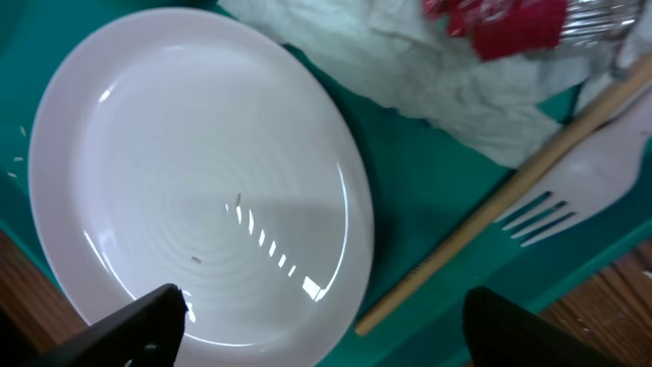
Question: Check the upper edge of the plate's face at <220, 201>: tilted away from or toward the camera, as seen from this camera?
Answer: toward

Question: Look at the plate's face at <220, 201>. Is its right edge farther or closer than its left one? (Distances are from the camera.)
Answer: closer

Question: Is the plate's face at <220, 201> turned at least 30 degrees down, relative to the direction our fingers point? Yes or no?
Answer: no

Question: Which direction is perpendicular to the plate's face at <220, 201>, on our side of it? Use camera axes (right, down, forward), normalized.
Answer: (-0.24, 0.18, -0.95)

